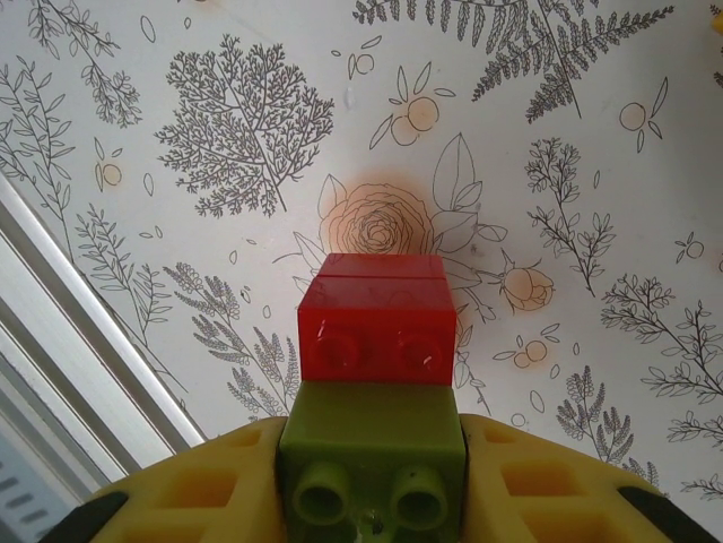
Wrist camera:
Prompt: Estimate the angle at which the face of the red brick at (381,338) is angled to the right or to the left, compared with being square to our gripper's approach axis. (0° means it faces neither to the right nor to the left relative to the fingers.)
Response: 2 degrees to the left

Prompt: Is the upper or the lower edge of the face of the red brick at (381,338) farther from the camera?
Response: The lower edge

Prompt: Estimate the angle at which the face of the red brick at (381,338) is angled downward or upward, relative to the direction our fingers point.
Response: 16 degrees upward

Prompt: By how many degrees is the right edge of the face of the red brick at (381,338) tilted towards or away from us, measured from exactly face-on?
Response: 0 degrees

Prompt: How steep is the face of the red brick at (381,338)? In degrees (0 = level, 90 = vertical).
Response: 11 degrees

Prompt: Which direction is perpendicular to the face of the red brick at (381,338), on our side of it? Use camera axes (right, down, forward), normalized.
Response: x=-0.04, y=0.15, z=-0.99

